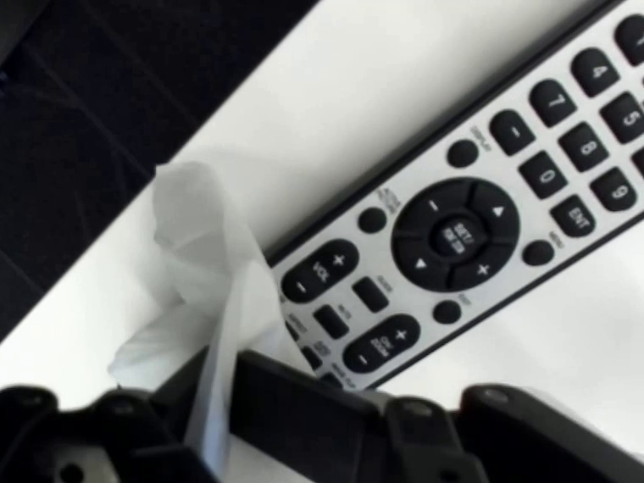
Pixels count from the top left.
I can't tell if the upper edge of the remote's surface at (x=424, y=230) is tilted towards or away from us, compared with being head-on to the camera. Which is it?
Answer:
towards us
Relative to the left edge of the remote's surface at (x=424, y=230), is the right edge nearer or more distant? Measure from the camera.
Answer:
more distant
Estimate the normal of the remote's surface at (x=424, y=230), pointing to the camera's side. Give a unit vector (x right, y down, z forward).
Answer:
x=0.20, y=0.24, z=-0.95
